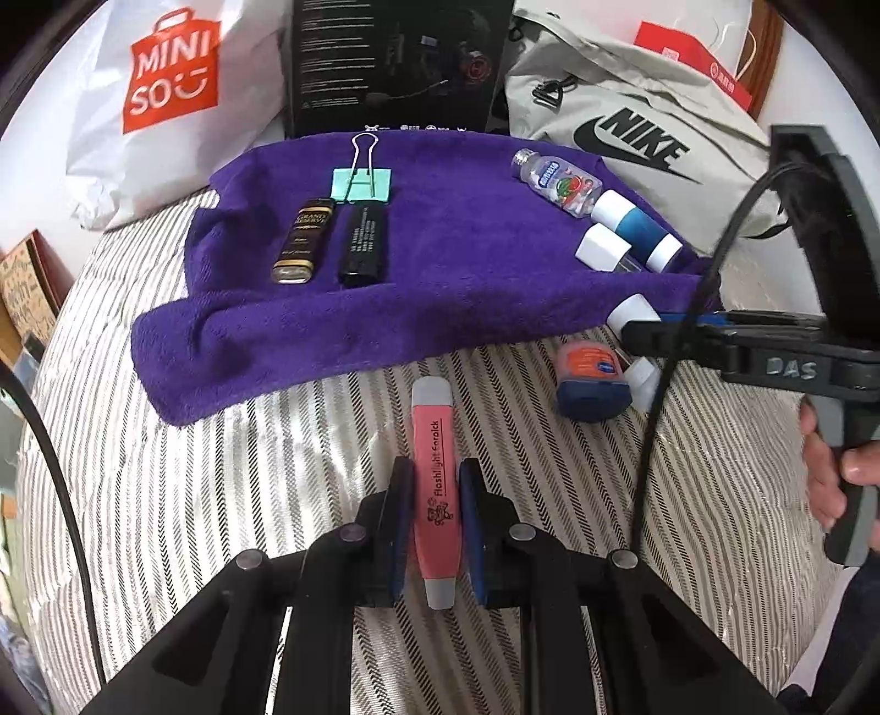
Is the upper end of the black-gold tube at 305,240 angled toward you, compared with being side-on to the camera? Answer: no
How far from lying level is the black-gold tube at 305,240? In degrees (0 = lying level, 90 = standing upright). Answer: 2°
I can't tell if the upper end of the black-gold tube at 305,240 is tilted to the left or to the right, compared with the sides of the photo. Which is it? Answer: right
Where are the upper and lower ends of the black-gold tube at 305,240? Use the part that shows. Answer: 325,195 and 288,287
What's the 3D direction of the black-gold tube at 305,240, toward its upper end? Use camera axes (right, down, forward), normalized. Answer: [-0.03, -0.84, 0.55]
